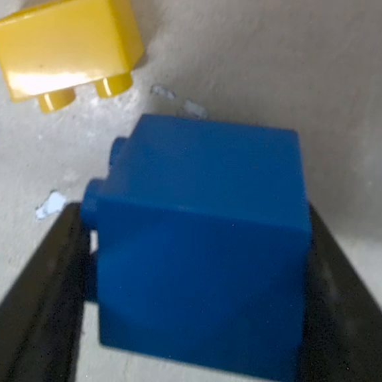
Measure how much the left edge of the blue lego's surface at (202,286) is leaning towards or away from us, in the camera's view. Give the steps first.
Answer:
Normal (right, down, forward): x=-0.12, y=0.50, z=-0.86
Result: away by 7 degrees
